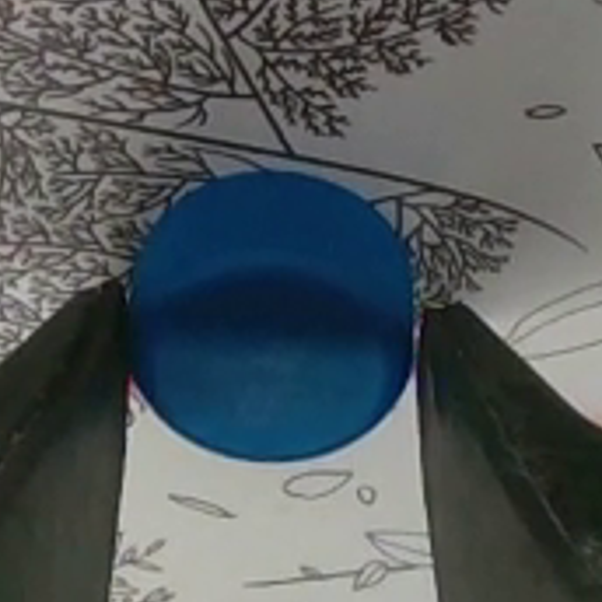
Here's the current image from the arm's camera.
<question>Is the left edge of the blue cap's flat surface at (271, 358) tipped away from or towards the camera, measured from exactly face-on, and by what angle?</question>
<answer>1° away</answer>
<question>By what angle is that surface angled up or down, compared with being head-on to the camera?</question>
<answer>33° down</answer>
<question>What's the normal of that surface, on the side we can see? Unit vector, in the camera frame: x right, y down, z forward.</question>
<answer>(0.00, 0.51, -0.86)</answer>
